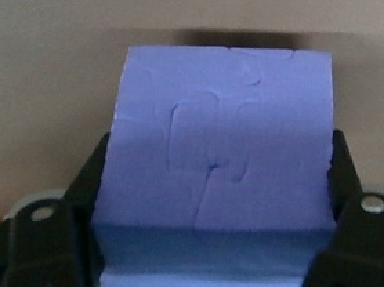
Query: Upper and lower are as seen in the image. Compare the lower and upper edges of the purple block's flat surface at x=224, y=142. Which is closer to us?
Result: The lower edge.
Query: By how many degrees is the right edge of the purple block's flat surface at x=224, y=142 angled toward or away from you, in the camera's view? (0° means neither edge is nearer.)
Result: 0 degrees.
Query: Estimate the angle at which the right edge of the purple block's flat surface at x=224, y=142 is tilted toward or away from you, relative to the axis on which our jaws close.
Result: 3 degrees away from me.
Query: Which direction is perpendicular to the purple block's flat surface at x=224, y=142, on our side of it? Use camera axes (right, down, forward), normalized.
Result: (-0.05, -0.54, -0.84)
